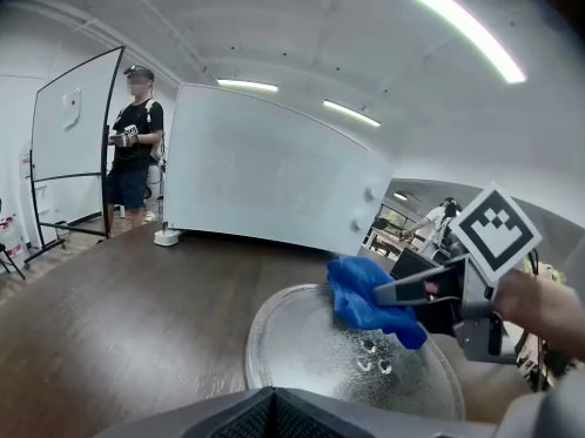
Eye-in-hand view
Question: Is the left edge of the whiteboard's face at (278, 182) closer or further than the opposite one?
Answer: Closer.

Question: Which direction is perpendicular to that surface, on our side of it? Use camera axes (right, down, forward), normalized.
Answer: [0.37, 0.26, -0.89]

